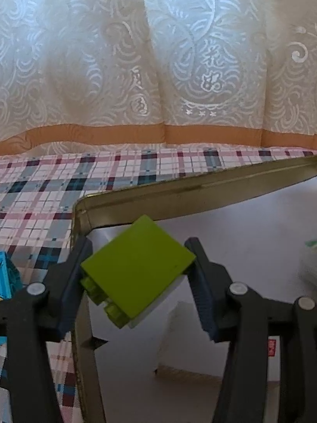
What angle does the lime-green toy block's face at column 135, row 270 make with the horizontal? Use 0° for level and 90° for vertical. 14°
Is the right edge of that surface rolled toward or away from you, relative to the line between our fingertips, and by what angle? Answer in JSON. {"direction": "away", "degrees": 1}
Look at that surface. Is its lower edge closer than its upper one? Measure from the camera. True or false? true
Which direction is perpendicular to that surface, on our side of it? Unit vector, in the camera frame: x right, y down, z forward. x=0.11, y=-0.56, z=-0.82
